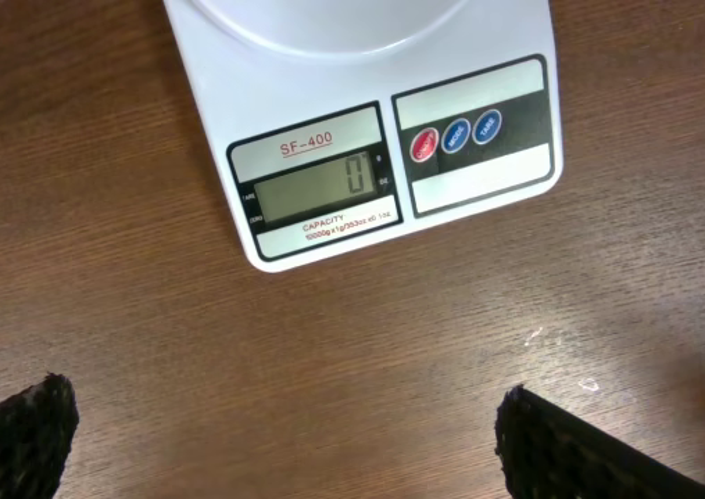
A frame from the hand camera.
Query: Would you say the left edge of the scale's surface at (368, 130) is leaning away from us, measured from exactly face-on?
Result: no
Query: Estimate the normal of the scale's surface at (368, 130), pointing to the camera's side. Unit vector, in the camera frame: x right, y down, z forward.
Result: [0.20, 0.29, -0.93]
